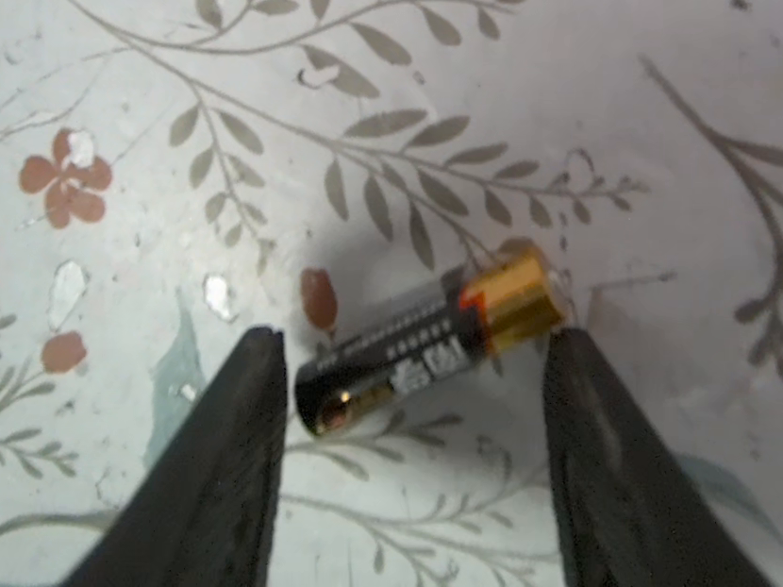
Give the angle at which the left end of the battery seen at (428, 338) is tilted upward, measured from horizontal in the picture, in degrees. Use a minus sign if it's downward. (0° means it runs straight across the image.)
-28
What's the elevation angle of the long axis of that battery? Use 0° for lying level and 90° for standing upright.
4°.
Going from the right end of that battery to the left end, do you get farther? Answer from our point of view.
Yes.
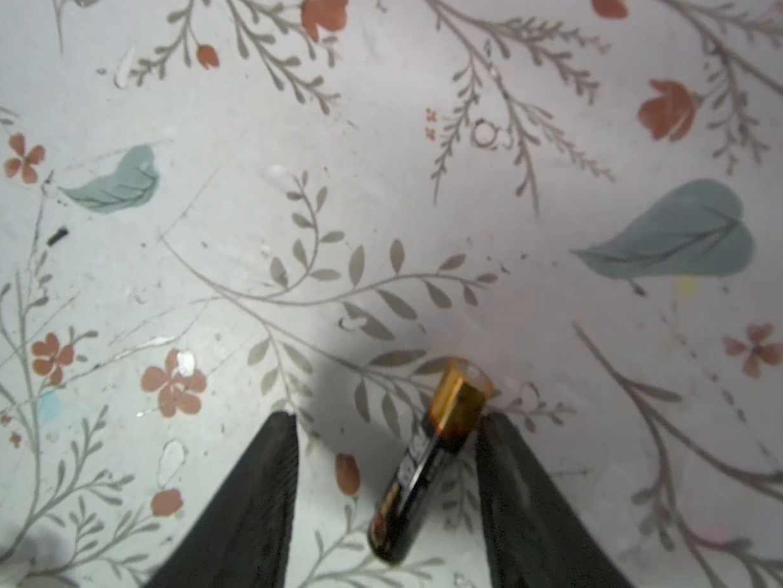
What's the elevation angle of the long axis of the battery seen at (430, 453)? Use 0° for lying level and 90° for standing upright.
2°.
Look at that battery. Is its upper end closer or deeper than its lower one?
Closer.
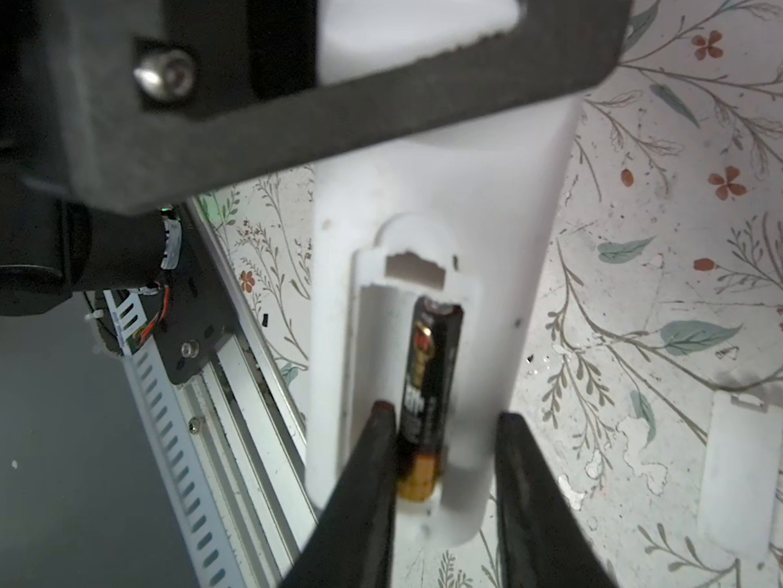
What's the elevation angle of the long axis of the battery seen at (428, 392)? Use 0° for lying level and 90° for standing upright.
15°.
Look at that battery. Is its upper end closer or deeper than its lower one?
Closer.
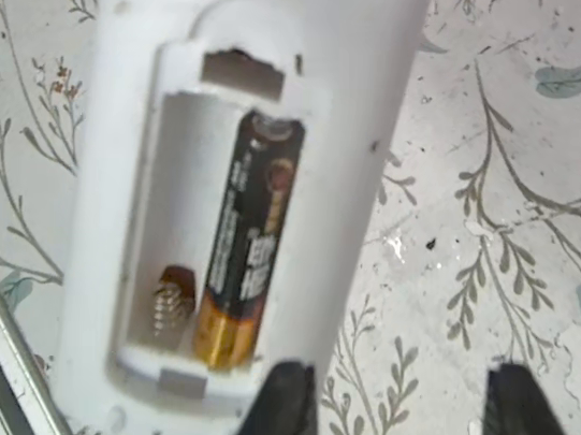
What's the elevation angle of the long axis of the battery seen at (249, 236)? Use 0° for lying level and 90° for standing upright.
20°.
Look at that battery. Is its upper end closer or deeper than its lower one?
Closer.
